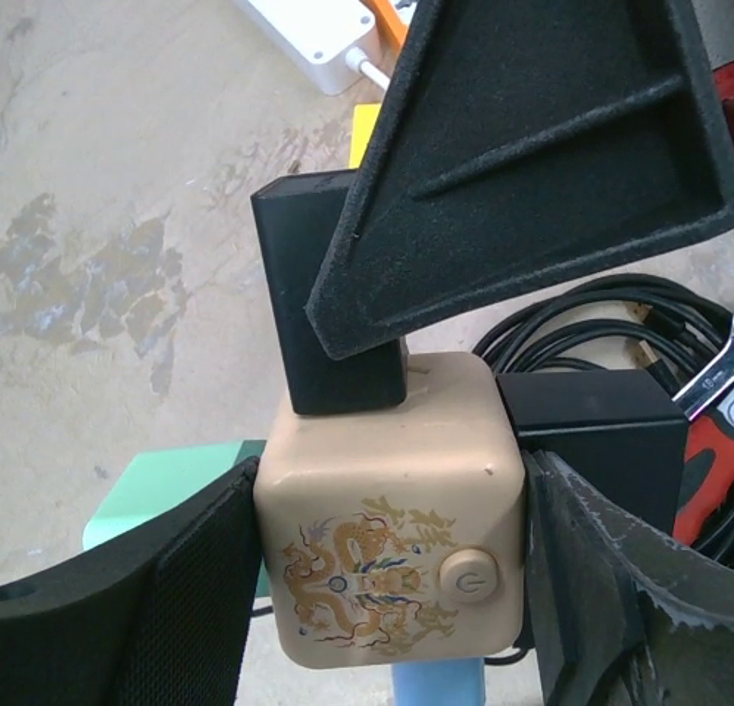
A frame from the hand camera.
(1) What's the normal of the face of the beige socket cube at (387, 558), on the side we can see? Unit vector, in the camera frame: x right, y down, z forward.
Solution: x=-0.02, y=0.30, z=-0.95
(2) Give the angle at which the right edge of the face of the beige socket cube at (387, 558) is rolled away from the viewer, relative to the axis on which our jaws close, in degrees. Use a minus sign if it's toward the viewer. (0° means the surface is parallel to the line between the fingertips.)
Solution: 4
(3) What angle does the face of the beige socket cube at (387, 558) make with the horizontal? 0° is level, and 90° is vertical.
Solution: 37°
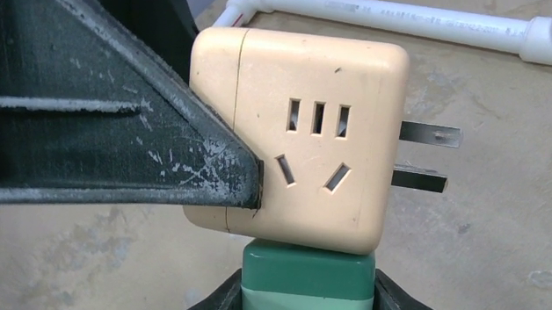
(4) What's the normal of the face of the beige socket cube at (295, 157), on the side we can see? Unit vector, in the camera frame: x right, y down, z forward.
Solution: x=-0.20, y=0.02, z=-0.98
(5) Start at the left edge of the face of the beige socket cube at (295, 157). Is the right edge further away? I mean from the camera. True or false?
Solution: false
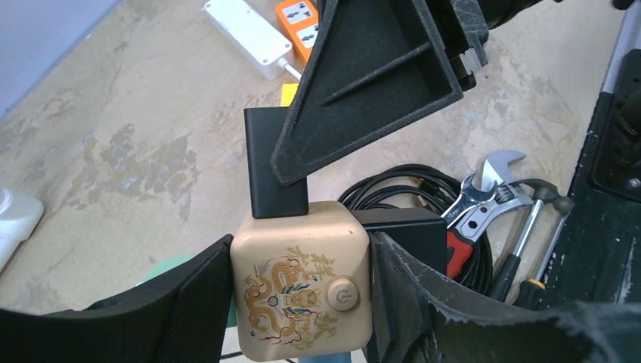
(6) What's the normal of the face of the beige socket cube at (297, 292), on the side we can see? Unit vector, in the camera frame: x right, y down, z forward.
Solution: x=0.09, y=0.09, z=-0.99
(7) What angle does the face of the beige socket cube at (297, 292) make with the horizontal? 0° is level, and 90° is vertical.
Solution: 31°
